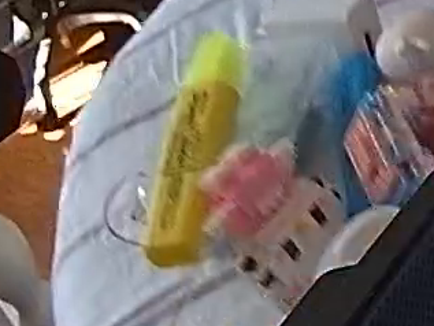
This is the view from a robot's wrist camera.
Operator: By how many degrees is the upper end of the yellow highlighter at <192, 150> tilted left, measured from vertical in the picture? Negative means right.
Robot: -15
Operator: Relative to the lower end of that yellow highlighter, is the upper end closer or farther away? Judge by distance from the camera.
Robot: Farther away.
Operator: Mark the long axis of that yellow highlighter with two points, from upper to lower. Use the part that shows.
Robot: <227, 34> and <164, 268>
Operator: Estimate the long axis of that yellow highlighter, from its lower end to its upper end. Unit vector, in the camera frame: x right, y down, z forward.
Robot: (0.22, -0.72, 0.66)
